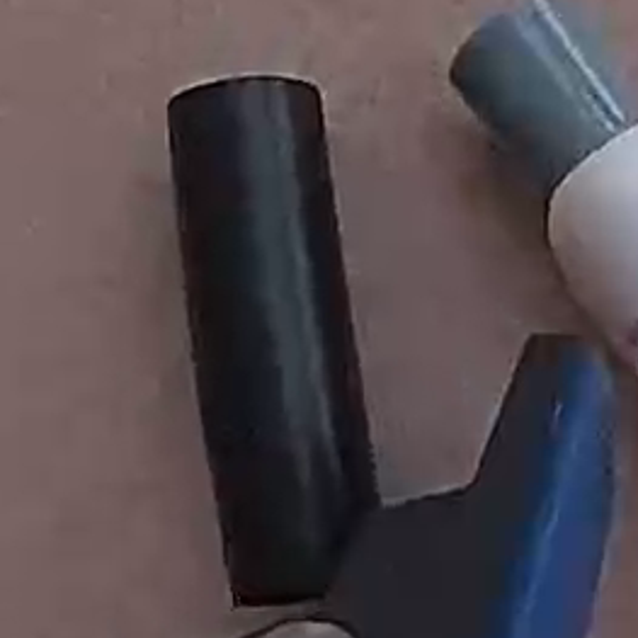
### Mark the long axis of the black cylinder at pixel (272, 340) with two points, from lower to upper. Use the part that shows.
(309, 601) and (248, 76)

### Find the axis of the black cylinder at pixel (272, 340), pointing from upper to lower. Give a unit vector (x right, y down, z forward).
x=0.10, y=0.99, z=-0.11

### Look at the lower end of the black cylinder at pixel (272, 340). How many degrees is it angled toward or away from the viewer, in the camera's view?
Toward by 6°

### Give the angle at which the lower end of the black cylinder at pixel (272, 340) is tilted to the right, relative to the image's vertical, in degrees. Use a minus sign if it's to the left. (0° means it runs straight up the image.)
7

